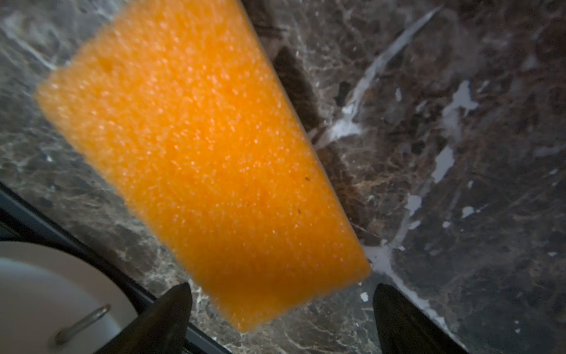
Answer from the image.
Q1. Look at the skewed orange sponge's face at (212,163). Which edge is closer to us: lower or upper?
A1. The upper edge.

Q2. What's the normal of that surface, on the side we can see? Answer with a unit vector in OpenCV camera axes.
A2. (0.02, 0.31, -0.95)

